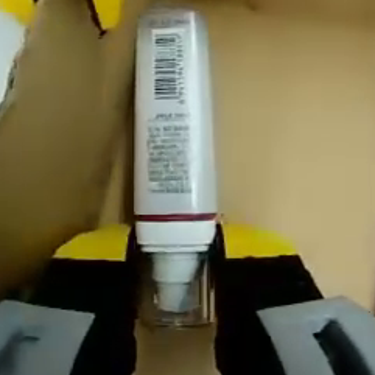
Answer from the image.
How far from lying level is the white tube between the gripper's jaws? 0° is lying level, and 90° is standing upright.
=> 2 degrees
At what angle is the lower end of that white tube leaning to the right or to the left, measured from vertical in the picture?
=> 1 degree to the right
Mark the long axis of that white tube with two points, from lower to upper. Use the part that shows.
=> x=176, y=311 and x=173, y=9
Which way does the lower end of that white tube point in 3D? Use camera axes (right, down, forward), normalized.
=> x=0.02, y=1.00, z=-0.06
